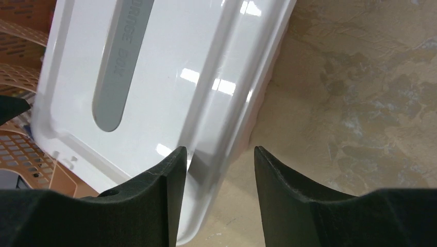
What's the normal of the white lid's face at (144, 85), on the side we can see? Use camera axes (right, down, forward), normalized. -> [-0.46, 0.04, -0.89]
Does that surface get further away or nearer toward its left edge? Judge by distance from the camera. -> Further away.
